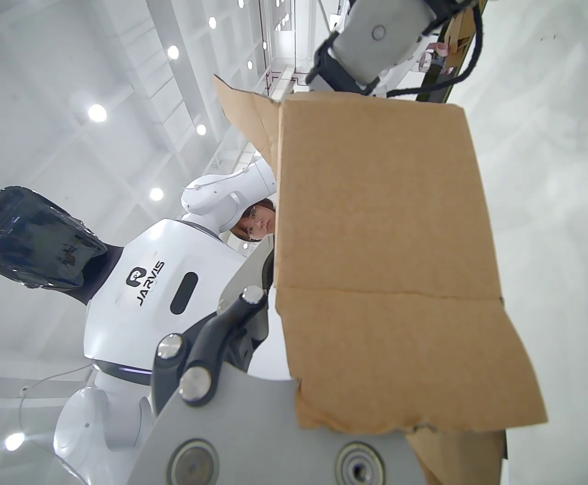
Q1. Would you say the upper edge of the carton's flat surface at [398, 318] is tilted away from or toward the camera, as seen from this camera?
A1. away

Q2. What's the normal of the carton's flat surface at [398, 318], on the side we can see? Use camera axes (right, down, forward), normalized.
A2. x=0.03, y=-0.44, z=-0.90

